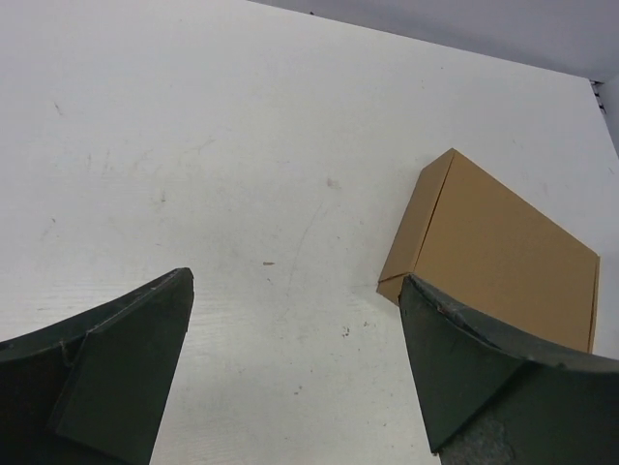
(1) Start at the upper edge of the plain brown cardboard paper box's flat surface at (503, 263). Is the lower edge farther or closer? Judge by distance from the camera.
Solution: Closer.
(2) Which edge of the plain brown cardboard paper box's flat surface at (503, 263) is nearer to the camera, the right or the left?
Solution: The left edge.
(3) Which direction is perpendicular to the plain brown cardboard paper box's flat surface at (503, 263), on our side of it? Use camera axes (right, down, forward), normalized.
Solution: x=0.36, y=-0.30, z=-0.88
